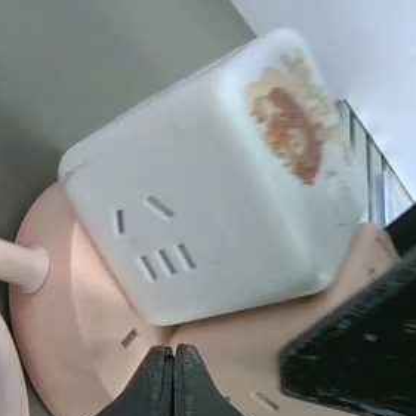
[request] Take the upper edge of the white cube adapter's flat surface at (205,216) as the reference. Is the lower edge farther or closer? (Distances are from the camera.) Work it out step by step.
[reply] Normal (right, down, forward): [-0.30, 0.36, -0.89]
Result: Farther
